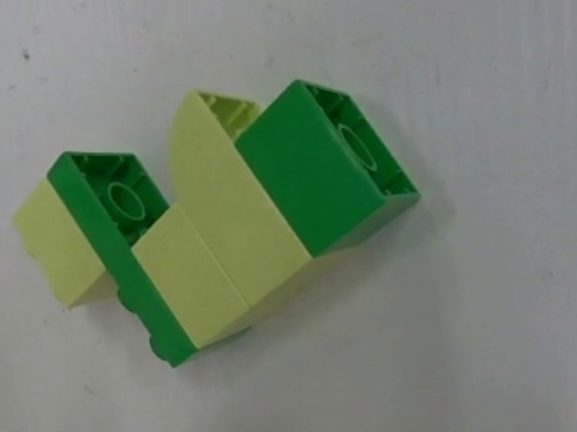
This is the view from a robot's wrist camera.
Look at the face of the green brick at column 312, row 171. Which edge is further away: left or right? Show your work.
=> Normal (right, down, forward): [-0.37, 0.05, -0.93]
Result: left
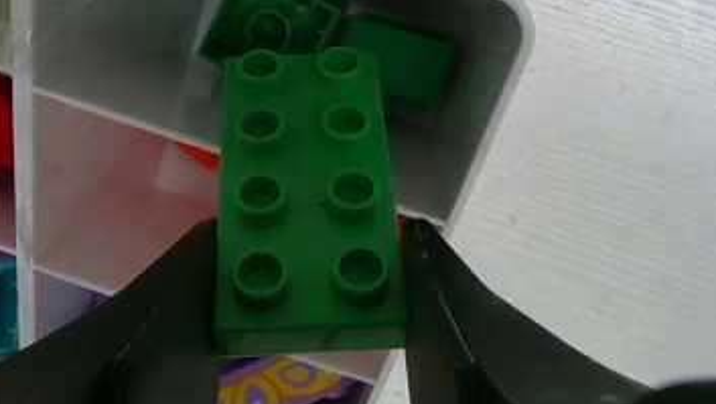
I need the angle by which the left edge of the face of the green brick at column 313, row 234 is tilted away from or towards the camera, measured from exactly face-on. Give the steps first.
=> Normal (right, down, forward): [0.00, -0.61, -0.79]
Result: 3° away
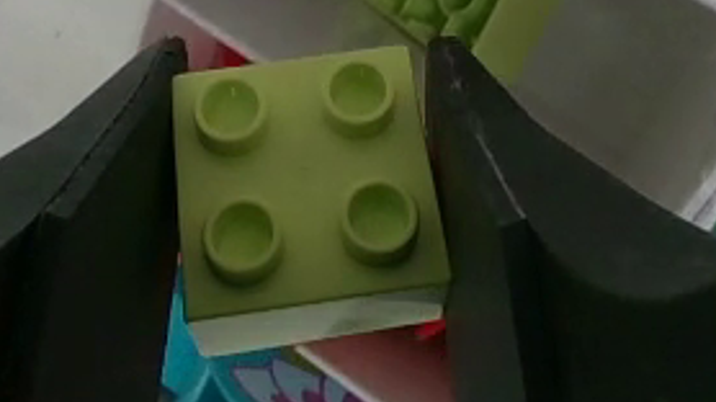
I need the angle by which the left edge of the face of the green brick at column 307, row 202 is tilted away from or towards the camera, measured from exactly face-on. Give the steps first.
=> Normal (right, down, forward): [0.00, -0.32, -0.95]
Result: 3° away
